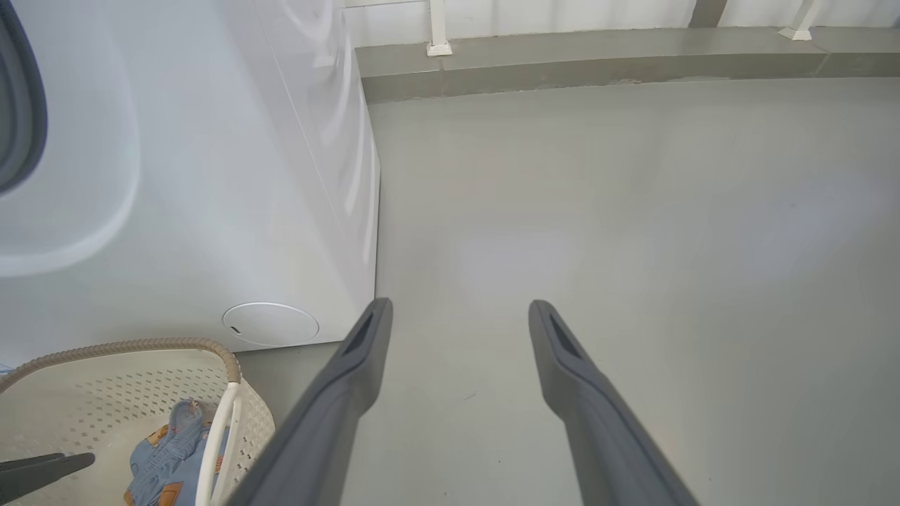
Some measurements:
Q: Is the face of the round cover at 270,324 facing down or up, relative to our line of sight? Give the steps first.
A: Normal (right, down, forward): (0.11, 0.75, -0.66)
Result: Down.
